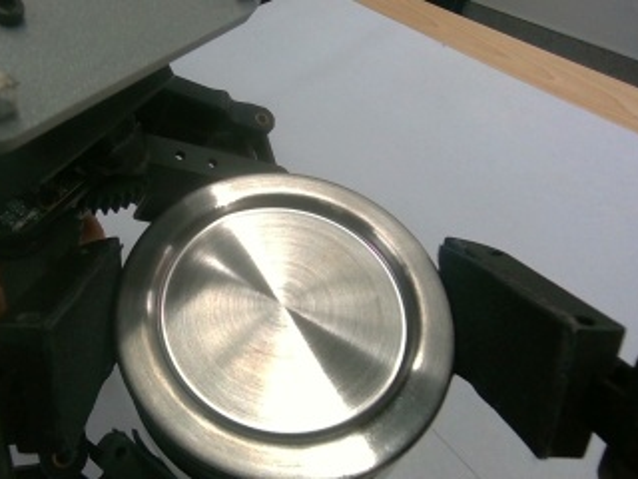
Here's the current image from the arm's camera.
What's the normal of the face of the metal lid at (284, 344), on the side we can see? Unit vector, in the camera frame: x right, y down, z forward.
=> (0.25, -0.42, -0.87)
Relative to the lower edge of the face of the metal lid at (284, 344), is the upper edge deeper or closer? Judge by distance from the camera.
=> Deeper.
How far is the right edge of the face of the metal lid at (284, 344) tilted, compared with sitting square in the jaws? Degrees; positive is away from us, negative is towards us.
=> 5
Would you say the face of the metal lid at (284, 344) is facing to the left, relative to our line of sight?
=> No.
